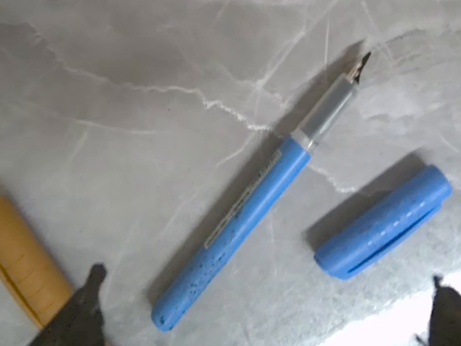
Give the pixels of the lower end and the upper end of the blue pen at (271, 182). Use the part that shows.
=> (157, 326) and (372, 55)
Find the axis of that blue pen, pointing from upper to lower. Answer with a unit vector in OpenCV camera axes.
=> [-0.66, 0.74, 0.10]
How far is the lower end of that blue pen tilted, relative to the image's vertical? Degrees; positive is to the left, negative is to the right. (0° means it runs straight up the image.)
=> 38
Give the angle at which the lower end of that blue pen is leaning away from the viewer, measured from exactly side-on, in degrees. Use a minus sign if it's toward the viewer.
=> 4
